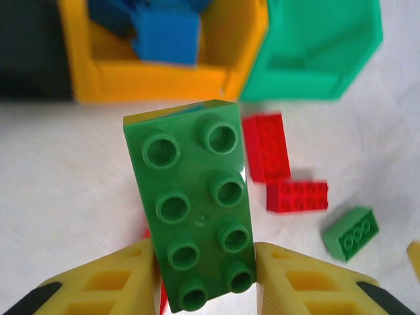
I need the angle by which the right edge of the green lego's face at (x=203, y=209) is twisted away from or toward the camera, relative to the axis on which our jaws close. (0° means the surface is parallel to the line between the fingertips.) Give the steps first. Normal (right, down, forward): x=0.27, y=0.24, z=-0.93
Line between the fingertips: x=1.00, y=-0.01, z=0.01
Result: away by 15 degrees
